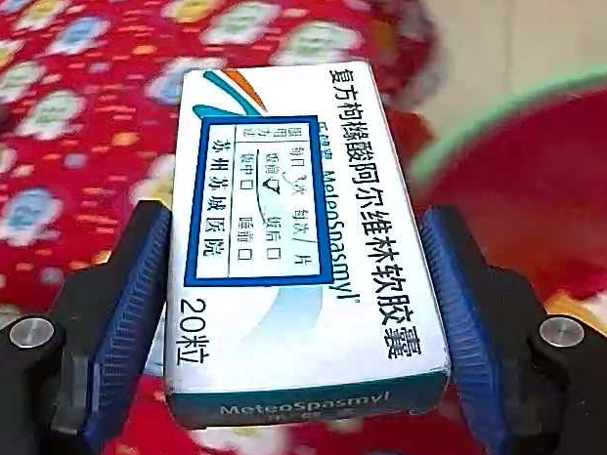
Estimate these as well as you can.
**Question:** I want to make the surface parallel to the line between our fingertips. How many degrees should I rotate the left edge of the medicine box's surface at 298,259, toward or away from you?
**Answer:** turn it 3 deg away from me

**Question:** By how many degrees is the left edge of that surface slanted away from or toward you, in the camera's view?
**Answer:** 4 deg toward

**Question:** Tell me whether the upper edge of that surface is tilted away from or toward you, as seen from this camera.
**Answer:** away

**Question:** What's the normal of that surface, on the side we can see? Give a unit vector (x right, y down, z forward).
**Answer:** (0.06, -0.59, -0.80)

